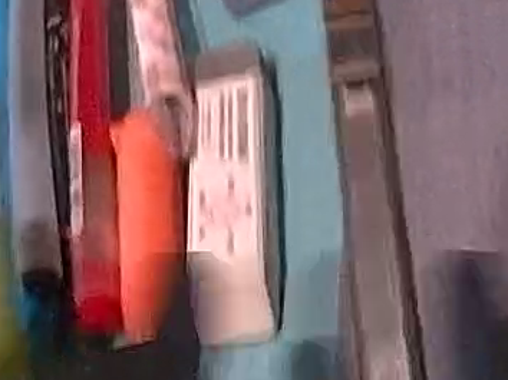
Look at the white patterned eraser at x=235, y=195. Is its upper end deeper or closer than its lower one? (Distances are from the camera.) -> Deeper.
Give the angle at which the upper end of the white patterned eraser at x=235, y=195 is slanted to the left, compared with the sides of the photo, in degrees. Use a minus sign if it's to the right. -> 1
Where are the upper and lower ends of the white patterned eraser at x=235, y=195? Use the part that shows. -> x=233, y=45 and x=240, y=346
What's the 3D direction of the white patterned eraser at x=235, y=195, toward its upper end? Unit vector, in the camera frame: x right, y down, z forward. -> x=-0.03, y=-0.91, z=0.42
